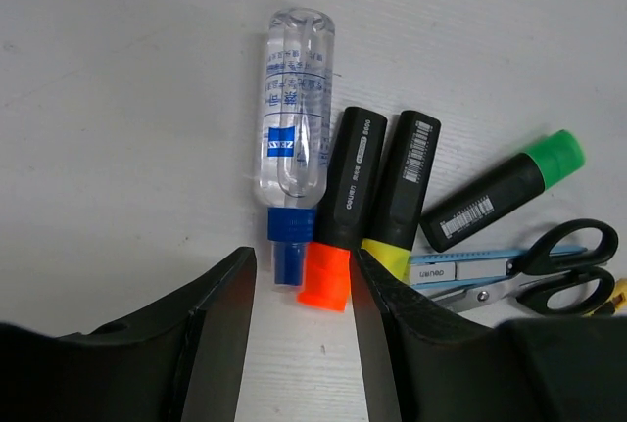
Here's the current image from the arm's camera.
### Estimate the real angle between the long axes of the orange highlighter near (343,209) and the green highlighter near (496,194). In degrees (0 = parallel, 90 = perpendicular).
44°

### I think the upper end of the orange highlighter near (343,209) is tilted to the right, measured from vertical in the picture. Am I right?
yes

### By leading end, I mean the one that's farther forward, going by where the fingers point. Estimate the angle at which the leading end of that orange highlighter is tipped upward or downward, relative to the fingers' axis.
up by 36°

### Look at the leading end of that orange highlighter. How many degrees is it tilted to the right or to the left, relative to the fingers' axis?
right by 19°

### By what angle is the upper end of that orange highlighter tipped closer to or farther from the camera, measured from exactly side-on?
farther by 5°

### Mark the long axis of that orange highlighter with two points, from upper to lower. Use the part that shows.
(369,110) and (317,307)

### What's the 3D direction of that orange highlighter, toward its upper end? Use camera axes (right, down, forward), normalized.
[0.26, -0.96, 0.06]

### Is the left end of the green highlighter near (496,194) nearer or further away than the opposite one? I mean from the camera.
nearer

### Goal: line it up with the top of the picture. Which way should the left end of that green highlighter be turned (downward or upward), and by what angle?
turn it up by 32°

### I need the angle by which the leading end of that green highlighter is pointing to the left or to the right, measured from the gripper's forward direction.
right by 62°

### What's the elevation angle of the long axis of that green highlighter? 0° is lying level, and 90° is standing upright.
3°

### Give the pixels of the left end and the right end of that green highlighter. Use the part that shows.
(426,238) and (579,142)

